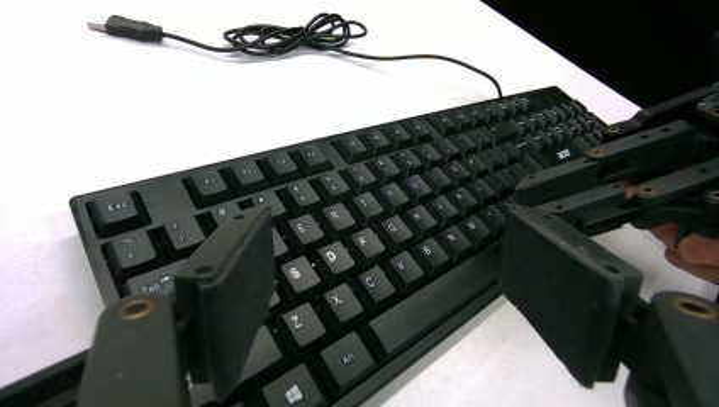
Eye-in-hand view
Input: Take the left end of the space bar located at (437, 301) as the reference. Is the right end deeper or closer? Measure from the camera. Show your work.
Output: Ends: right (504, 253); left (370, 348)
Axis, left to right (right, down, forward): x=0.76, y=-0.30, z=0.58
Result: Deeper.
